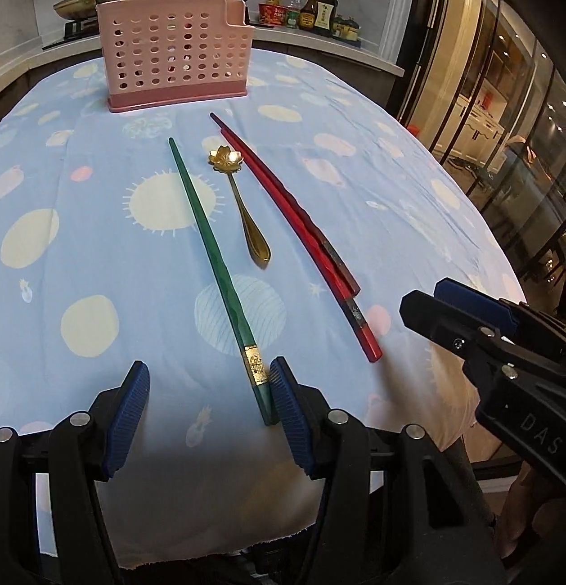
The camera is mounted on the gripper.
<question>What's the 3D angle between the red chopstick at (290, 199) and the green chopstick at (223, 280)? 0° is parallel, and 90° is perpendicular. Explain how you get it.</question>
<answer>Ends: upper (209, 114); lower (358, 293)
Axis, lower to upper (right, down, forward): [-0.48, -0.81, 0.34]
Other ends: upper (170, 138); lower (273, 424)
Other axis, lower to upper: [-0.39, -0.84, 0.39]
Result: 6°</answer>
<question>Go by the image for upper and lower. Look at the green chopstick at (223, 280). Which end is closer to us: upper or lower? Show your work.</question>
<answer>Ends: upper (170, 138); lower (273, 424)
Axis, lower to upper (right, down, forward): [-0.39, -0.84, 0.39]
Result: The lower end</answer>
